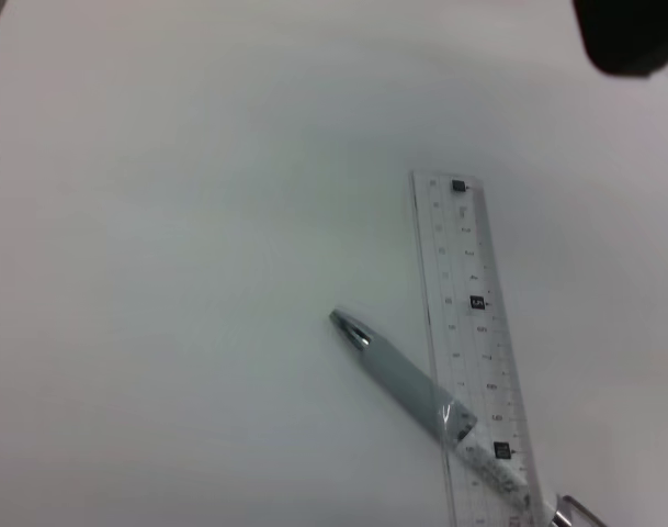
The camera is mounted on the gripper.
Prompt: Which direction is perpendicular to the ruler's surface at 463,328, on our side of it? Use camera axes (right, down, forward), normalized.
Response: (0.16, -0.44, -0.89)

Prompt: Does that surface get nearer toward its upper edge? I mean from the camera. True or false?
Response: False

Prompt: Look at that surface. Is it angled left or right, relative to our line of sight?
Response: Right

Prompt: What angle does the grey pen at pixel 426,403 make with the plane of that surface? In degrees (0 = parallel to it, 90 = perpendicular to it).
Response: 2 degrees

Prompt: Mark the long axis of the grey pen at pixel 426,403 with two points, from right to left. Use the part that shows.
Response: 531,505 and 332,312

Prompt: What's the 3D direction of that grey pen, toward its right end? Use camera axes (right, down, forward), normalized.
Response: (0.71, 0.68, -0.18)

